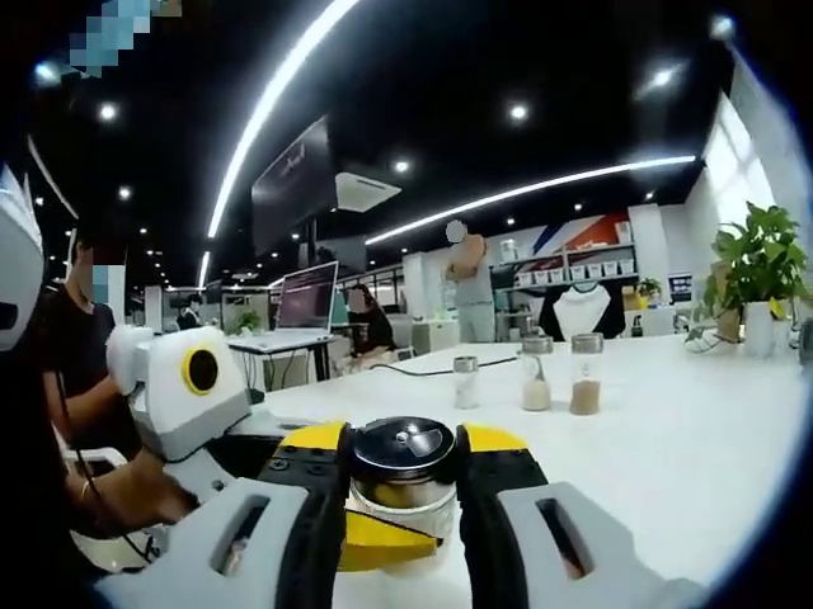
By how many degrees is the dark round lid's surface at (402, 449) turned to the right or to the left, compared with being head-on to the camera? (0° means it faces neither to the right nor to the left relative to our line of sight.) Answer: to the left by 3 deg
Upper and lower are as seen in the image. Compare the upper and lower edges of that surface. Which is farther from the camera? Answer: the upper edge
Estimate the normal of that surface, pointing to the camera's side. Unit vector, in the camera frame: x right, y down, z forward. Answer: (-0.02, -0.98, -0.20)
